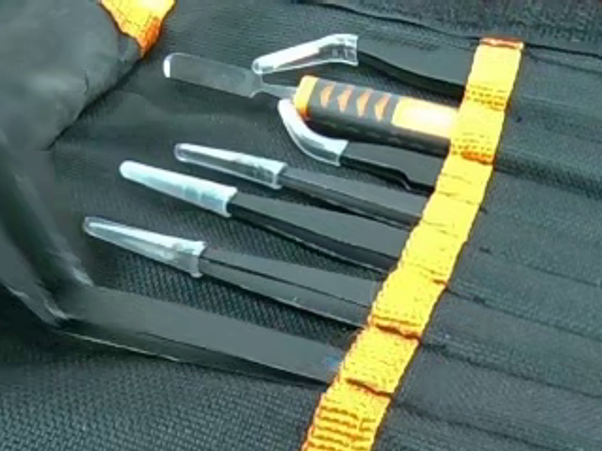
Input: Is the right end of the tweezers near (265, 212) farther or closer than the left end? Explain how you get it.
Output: Ends: right (402, 254); left (119, 168)
Axis, left to right (right, down, forward): [0.90, 0.26, -0.36]
Result: closer
